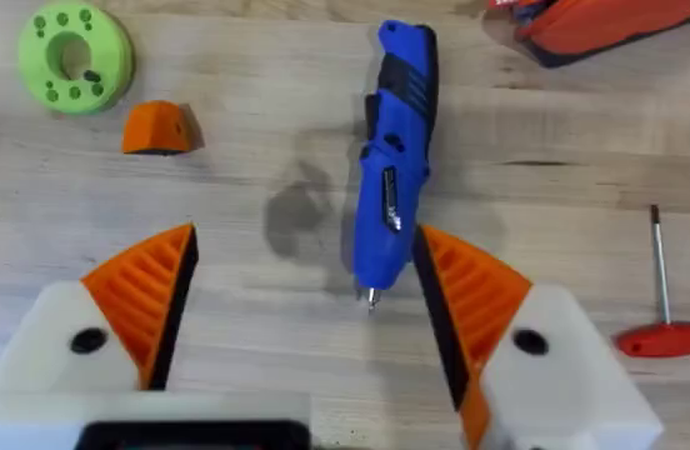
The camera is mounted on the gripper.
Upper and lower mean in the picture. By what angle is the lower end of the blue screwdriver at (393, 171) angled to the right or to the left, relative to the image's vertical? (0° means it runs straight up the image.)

9° left.

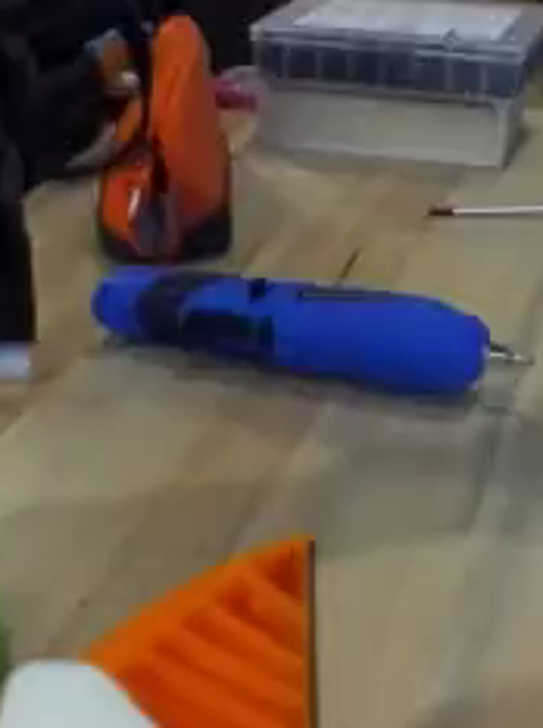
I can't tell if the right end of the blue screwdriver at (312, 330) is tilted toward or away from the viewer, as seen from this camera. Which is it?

Toward.

